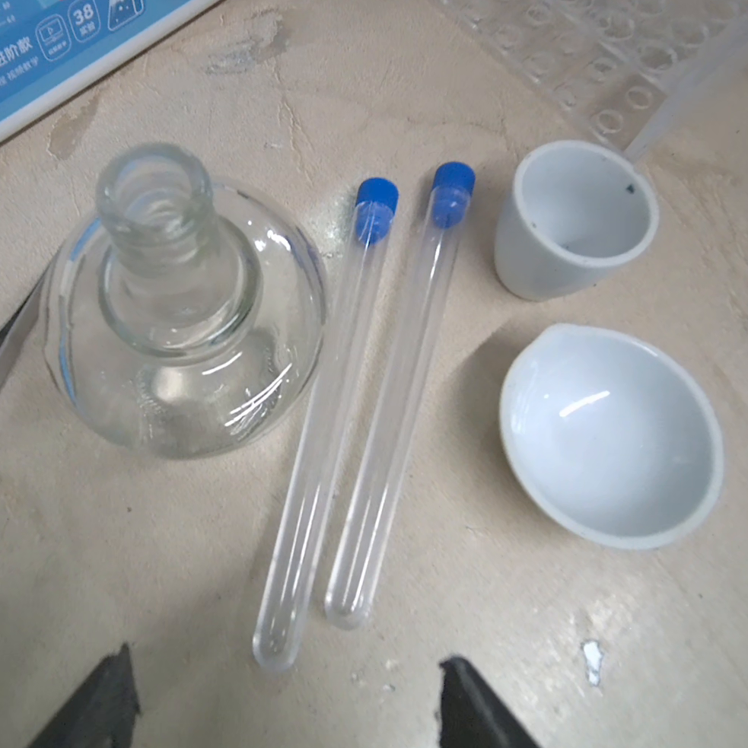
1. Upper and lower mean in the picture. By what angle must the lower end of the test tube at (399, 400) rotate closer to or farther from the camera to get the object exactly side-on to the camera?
turn it 19° farther from the camera
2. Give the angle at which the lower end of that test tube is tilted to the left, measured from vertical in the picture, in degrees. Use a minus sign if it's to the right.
14
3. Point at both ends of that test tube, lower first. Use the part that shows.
(342, 627) and (459, 162)
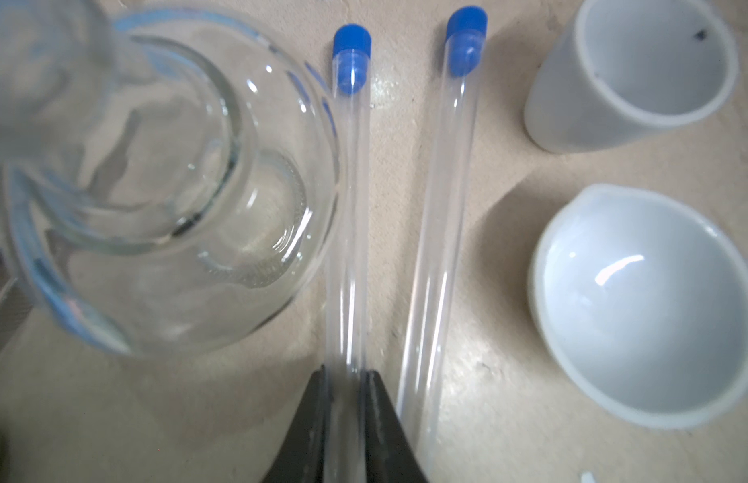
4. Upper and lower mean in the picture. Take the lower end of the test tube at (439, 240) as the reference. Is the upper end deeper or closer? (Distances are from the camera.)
deeper
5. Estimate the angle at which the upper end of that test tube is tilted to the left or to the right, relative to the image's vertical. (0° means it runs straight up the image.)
8° to the right
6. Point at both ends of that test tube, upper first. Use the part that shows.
(471, 6) and (407, 465)
